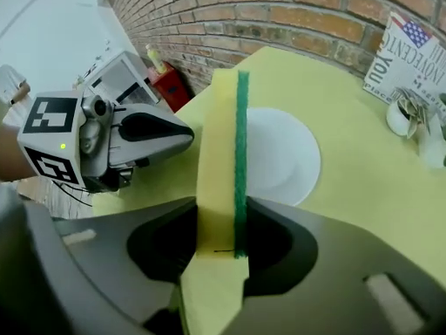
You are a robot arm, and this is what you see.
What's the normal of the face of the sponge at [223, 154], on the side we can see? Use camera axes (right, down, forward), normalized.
(-0.06, -0.16, -0.99)
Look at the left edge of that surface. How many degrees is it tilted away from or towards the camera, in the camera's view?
Away by 4 degrees.
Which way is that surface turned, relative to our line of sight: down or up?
Up.
